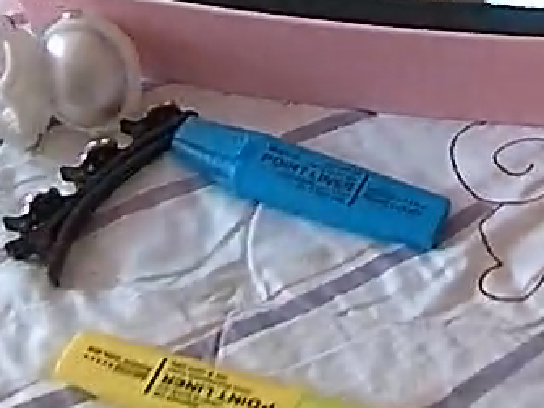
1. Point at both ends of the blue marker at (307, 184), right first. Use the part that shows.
(443, 226) and (174, 135)
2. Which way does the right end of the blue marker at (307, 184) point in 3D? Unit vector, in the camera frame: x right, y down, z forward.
(0.88, 0.33, -0.34)
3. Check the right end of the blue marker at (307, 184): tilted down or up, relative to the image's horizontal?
Down
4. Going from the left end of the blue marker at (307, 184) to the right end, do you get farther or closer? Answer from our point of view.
Closer
